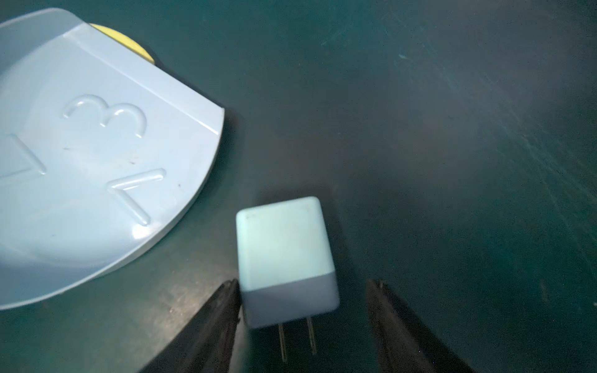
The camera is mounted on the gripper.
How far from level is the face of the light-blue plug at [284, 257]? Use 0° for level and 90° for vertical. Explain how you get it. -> Normal (right, down, forward): (0.05, -0.29, -0.96)
Up: (0.05, -0.27, -0.96)
Result: 1°
